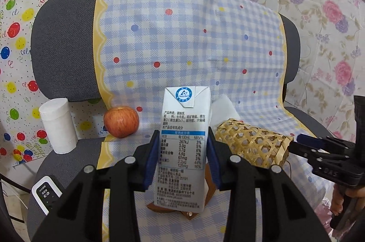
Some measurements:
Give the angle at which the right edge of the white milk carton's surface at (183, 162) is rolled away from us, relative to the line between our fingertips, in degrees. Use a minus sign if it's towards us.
-14
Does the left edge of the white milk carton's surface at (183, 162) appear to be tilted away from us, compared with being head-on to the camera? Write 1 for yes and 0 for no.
1
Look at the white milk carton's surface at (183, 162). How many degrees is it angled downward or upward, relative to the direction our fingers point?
34 degrees upward.
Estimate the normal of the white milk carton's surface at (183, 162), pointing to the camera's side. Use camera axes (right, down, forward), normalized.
[-0.22, -0.17, -0.96]
